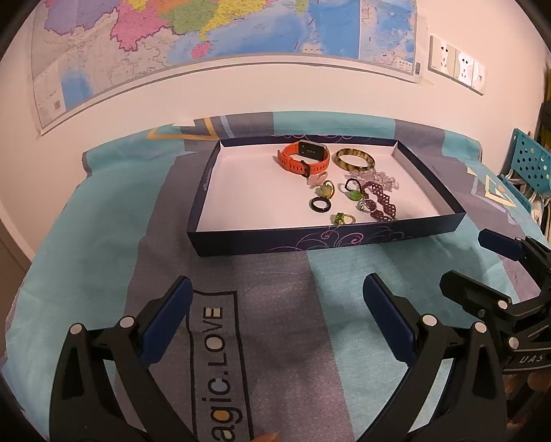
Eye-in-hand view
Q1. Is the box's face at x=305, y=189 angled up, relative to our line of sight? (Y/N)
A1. Y

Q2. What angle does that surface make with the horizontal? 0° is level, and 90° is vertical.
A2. 0 degrees

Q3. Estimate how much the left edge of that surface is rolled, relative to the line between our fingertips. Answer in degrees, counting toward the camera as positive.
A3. -1

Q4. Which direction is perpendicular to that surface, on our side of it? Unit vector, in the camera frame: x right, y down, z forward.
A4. x=-0.01, y=-0.70, z=-0.72

